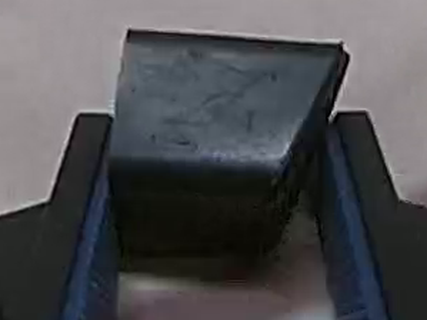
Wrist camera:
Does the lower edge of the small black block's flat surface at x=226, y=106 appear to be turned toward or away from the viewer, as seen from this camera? toward
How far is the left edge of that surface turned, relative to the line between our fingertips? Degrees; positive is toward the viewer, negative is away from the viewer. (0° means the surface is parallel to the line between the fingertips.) -2
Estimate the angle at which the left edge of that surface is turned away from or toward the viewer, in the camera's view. 1° away
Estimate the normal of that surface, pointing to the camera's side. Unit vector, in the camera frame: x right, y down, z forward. (-0.02, -0.40, -0.92)
